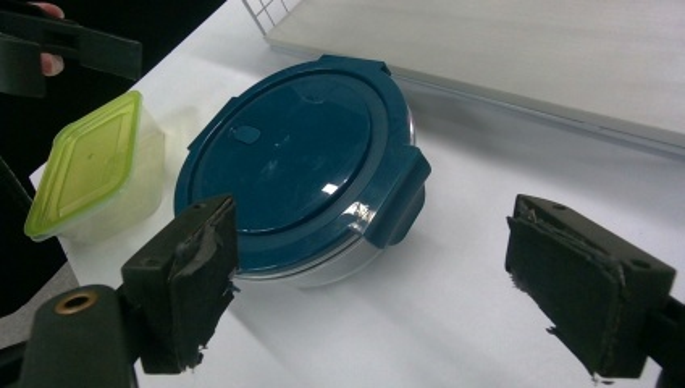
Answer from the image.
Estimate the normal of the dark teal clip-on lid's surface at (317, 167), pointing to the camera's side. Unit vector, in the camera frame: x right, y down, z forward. [-0.35, -0.52, -0.78]
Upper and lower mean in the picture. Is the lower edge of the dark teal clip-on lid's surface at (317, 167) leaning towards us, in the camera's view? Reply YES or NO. YES
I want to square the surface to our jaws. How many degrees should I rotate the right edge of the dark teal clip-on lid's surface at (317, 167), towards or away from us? Turn it 21° away from us
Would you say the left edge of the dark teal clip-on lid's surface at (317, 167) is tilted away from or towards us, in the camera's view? Away
